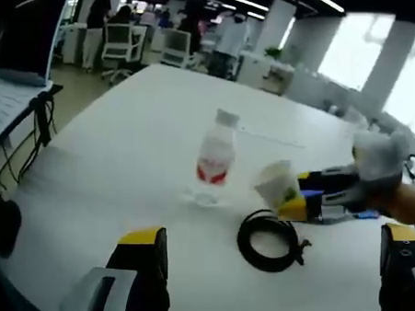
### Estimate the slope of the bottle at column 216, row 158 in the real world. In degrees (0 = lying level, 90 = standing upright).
82°

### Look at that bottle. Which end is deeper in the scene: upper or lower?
the lower end

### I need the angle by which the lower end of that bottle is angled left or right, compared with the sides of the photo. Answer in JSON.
{"direction": "left", "degrees": 14}

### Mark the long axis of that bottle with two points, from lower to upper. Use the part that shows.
column 205, row 205 and column 229, row 111

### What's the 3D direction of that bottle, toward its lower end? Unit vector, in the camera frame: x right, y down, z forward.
(-0.20, 0.86, 0.47)

